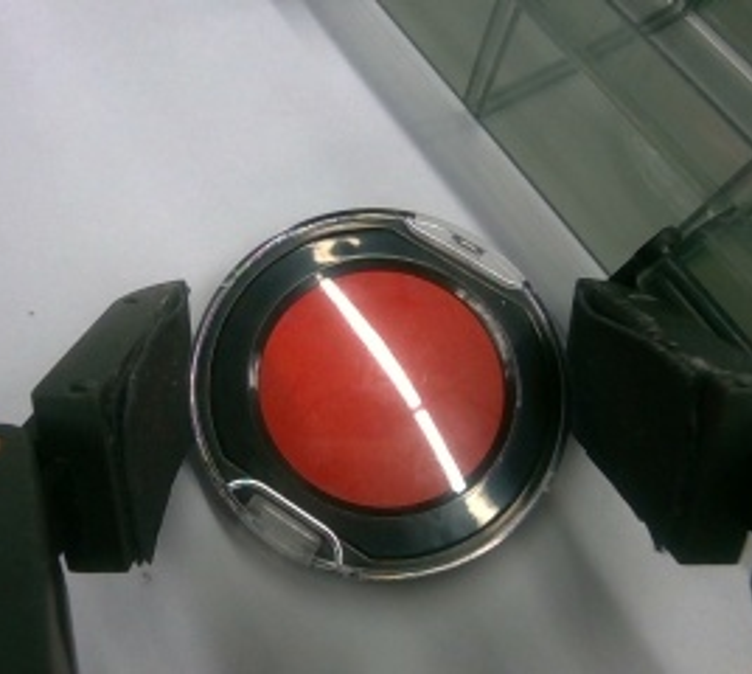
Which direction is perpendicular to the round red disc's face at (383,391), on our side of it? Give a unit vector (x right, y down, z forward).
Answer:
(0.09, -0.30, -0.95)
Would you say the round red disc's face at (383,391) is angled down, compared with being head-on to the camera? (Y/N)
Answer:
N
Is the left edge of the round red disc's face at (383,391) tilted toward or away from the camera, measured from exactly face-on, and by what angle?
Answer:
toward the camera by 6 degrees
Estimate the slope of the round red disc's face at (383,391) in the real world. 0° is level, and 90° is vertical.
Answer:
3 degrees
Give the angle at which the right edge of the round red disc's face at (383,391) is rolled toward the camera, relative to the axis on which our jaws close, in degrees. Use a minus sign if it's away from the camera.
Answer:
-1
